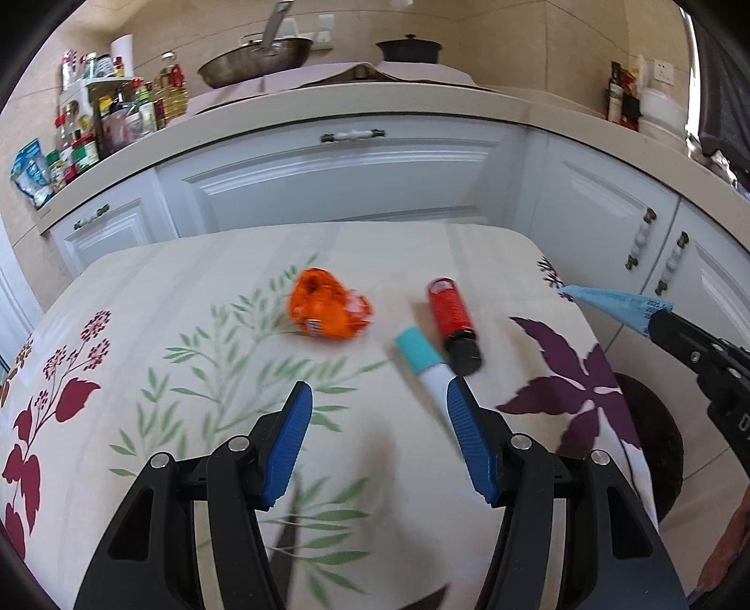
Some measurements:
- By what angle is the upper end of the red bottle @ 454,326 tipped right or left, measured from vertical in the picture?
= left by 19 degrees
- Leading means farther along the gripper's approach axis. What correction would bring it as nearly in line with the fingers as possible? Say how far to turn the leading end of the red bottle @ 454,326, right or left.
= turn it right by 8 degrees
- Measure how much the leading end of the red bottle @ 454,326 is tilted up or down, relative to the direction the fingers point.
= up by 34 degrees
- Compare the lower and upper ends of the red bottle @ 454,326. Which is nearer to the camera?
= lower
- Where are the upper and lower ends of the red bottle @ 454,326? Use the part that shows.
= 437,279 and 470,374
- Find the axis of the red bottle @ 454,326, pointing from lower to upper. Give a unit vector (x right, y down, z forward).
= (-0.11, -0.73, 0.67)
